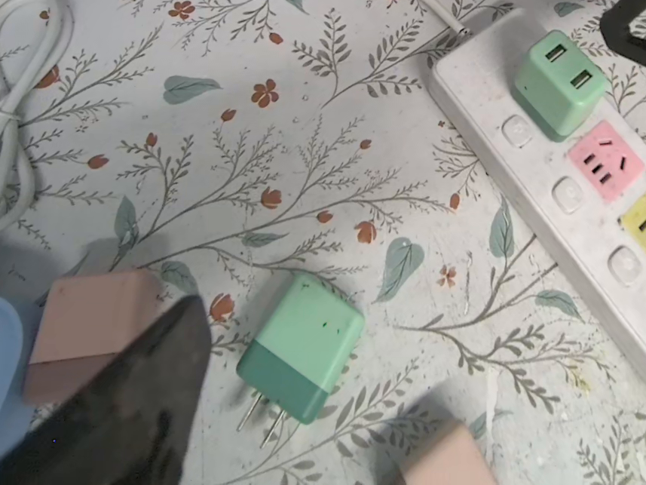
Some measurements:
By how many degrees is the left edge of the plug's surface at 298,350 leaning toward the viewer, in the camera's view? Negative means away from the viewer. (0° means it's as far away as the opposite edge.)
-7
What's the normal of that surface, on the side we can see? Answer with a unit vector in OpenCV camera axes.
(-0.09, -0.18, -0.98)
